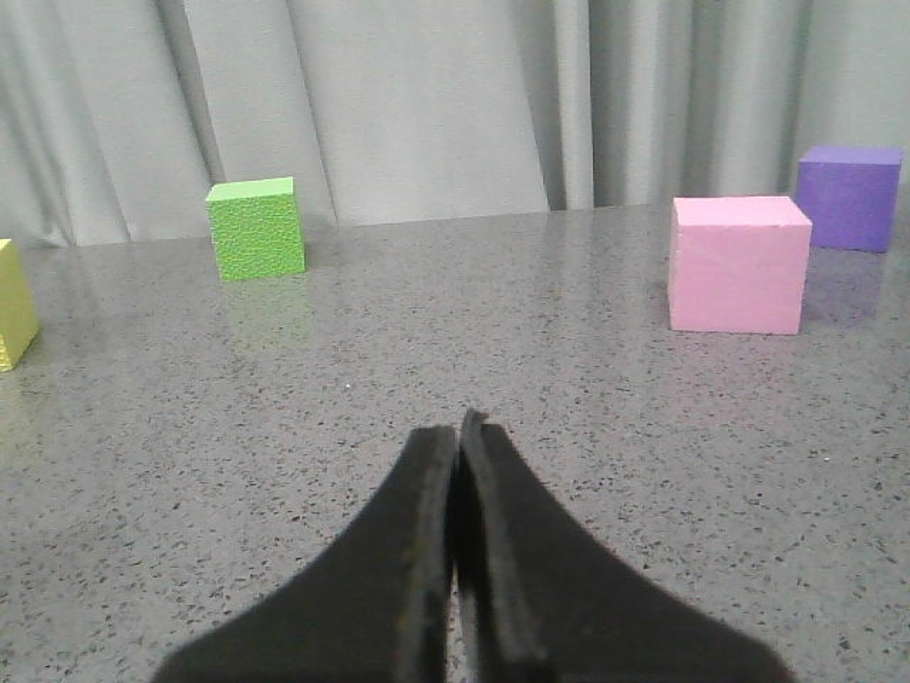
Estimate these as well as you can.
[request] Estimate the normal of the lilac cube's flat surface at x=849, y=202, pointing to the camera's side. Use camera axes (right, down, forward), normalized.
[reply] x=-0.55, y=0.38, z=-0.74
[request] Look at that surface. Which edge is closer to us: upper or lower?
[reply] the upper edge
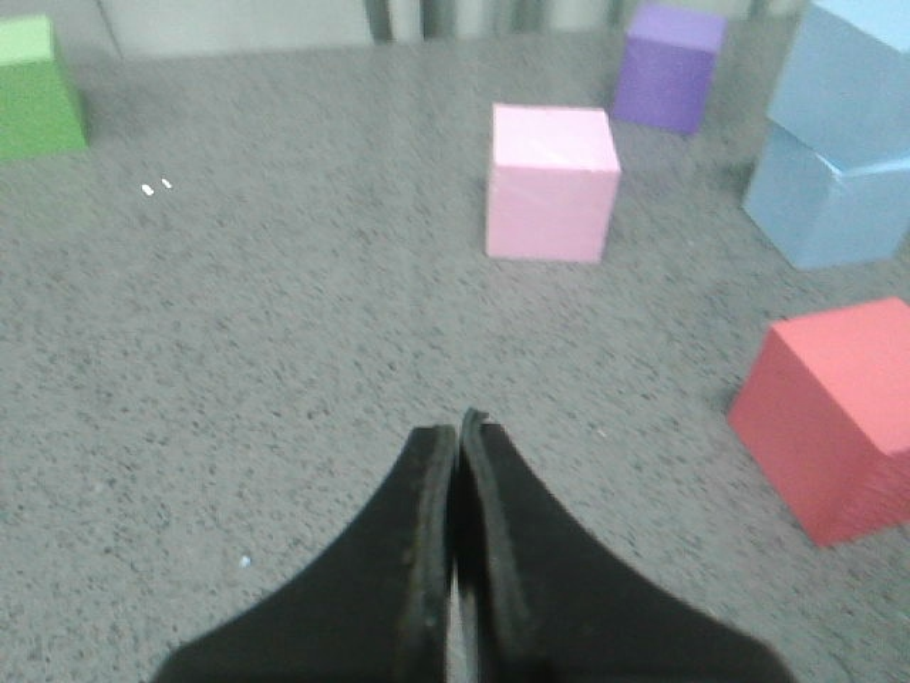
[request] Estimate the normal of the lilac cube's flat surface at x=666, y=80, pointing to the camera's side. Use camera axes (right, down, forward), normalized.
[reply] x=-0.38, y=0.67, z=-0.63
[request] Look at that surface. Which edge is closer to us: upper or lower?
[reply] the upper edge
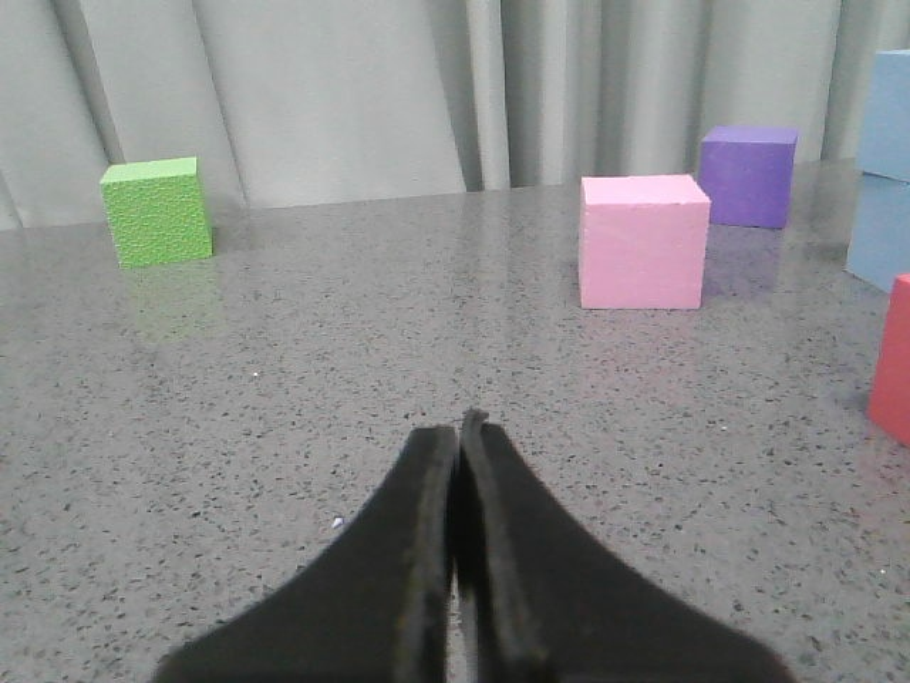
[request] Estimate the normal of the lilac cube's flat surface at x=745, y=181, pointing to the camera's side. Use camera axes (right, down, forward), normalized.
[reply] x=-0.46, y=0.42, z=-0.78
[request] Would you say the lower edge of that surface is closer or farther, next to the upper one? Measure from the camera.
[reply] farther
